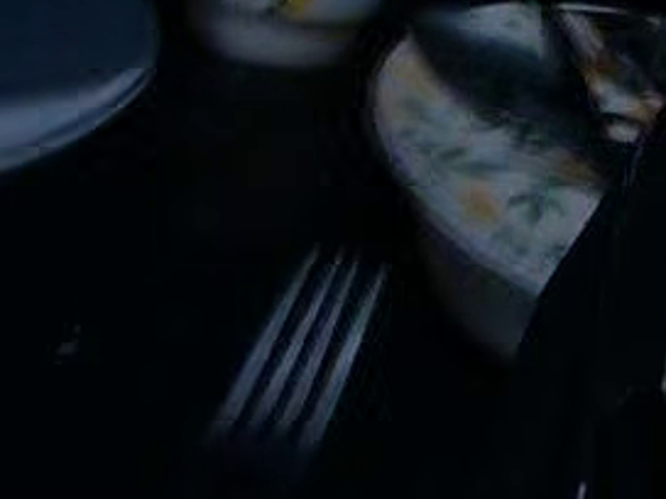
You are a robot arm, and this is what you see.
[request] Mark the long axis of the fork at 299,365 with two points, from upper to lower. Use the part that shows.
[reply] 349,254 and 243,490
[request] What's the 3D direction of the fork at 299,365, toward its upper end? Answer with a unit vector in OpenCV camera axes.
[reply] x=0.23, y=-0.56, z=0.79
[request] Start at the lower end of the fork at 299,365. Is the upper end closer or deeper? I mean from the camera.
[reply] deeper
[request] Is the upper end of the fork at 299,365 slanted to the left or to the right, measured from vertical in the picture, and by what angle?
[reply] to the right by 24°
